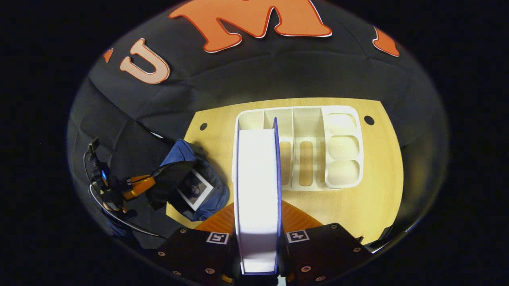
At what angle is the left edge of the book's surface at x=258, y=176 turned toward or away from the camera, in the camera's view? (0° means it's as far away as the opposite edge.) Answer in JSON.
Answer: {"direction": "away", "degrees": 5}
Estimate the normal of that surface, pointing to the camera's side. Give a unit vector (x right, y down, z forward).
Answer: [-0.12, -0.37, -0.92]
